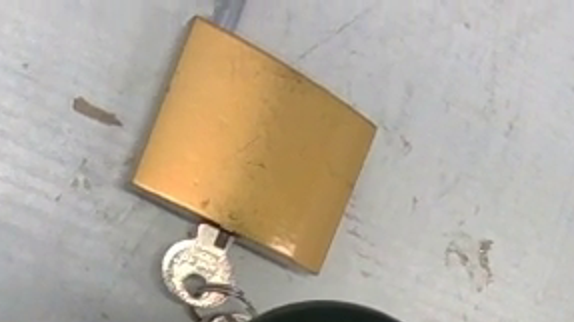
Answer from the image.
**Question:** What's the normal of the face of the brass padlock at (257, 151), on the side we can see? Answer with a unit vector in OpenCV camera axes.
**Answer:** (0.38, -0.05, -0.92)

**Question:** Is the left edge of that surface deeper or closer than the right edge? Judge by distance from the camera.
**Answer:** closer

